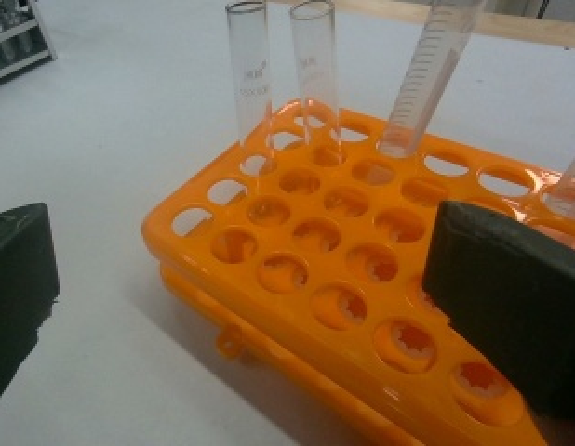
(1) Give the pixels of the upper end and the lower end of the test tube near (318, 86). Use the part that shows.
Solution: (309, 0) and (326, 164)
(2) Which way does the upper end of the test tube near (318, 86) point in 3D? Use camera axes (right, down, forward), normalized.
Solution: [-0.14, -0.63, -0.76]
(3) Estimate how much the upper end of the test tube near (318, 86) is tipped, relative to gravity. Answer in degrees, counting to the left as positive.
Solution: 8
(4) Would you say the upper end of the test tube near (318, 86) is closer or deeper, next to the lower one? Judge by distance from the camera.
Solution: Closer.
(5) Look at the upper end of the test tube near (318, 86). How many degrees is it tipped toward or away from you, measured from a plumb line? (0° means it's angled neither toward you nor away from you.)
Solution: 3° toward me.
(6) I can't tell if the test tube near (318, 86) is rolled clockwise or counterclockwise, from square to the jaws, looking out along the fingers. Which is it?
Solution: Counterclockwise.
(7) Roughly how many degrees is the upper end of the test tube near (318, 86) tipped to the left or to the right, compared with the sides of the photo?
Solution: 6° to the left.
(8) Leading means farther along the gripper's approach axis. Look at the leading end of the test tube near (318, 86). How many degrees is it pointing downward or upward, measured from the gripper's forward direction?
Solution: 59° downward.
